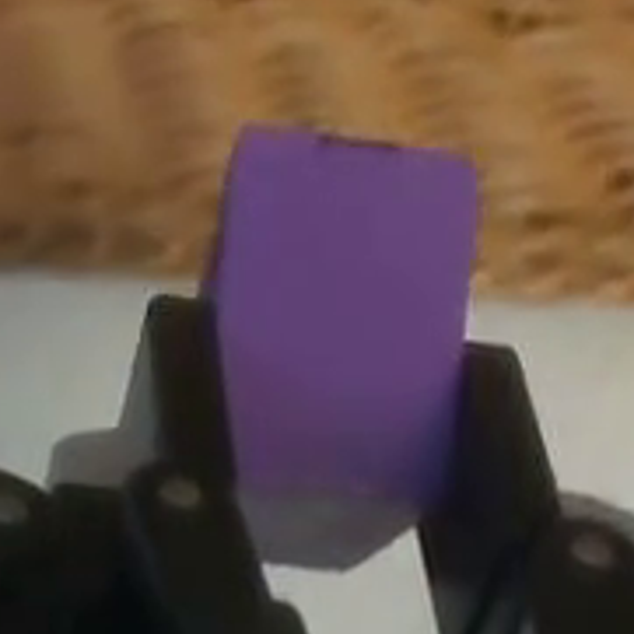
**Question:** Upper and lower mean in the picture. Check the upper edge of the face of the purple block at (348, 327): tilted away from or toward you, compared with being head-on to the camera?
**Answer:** Away

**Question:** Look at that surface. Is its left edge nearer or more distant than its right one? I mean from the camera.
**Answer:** Nearer

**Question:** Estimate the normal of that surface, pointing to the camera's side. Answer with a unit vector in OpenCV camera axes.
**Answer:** (0.21, -0.33, -0.92)

